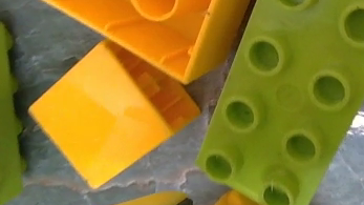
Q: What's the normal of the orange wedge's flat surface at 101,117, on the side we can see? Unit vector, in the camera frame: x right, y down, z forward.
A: [-0.53, 0.36, -0.76]
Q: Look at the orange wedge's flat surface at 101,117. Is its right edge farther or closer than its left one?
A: closer
